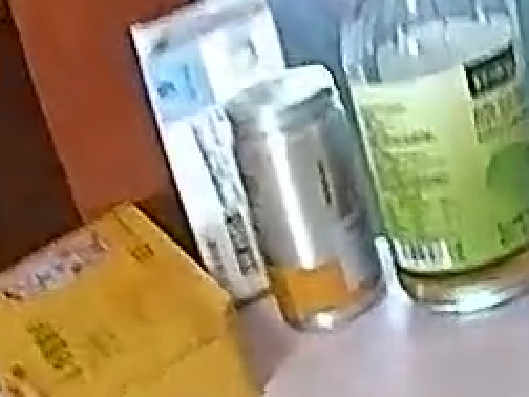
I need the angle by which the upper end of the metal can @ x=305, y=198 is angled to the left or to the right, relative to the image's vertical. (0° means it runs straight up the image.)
Left by 13°
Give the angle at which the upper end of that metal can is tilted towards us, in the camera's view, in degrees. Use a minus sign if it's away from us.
17
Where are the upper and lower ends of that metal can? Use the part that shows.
x=278, y=73 and x=336, y=323
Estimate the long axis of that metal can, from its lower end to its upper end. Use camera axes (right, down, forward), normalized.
(-0.27, -0.92, -0.29)
